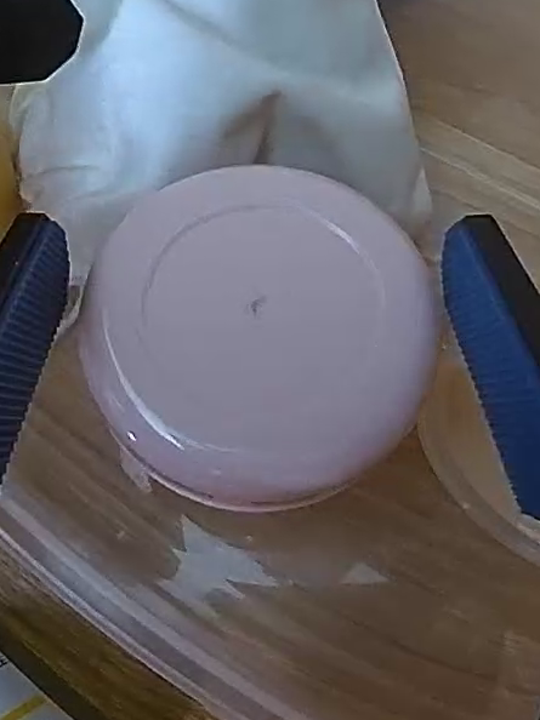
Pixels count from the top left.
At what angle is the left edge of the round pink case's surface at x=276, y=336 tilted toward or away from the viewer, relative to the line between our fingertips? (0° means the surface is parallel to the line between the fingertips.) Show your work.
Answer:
Normal (right, down, forward): x=0.07, y=-0.25, z=-0.97
Line between the fingertips: x=1.00, y=0.00, z=0.03
Result: 2° toward the viewer
